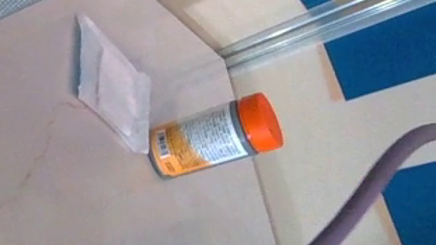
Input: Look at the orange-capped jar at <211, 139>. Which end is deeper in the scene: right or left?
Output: The left end.
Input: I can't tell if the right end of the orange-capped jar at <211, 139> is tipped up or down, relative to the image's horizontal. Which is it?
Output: Up.
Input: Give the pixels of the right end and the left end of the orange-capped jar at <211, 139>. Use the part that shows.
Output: <276, 118> and <150, 158>
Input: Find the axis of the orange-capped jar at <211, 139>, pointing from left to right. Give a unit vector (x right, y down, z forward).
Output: (0.91, -0.33, -0.26)
